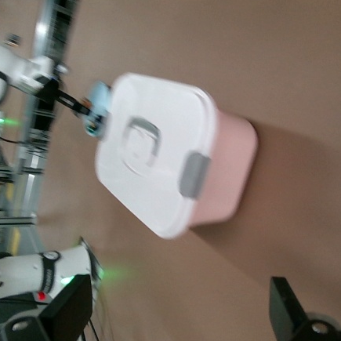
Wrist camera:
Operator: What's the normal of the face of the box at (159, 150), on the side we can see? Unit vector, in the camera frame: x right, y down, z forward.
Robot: x=-0.80, y=-0.08, z=-0.60
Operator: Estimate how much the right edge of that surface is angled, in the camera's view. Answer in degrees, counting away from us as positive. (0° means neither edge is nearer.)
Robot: -55
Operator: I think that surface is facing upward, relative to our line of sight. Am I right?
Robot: yes
